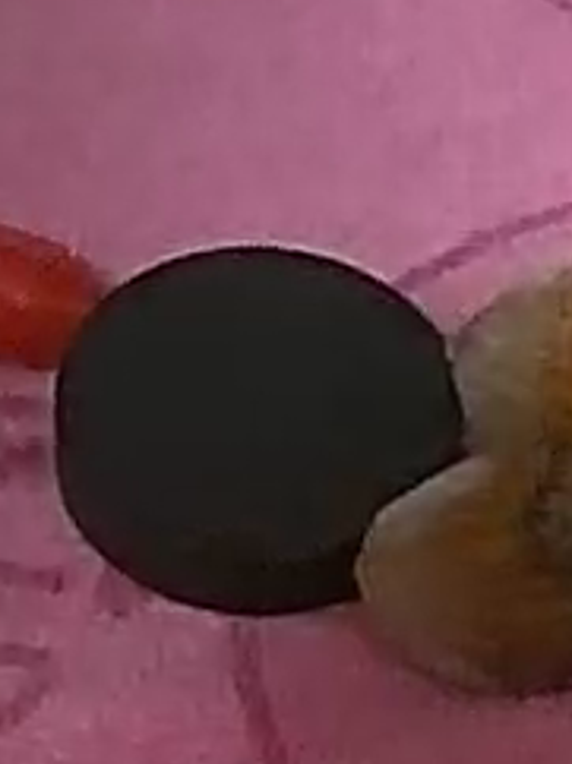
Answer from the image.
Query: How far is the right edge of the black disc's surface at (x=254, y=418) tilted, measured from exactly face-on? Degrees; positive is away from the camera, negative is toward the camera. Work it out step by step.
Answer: Normal (right, down, forward): [-0.02, -0.68, -0.74]
Result: -2
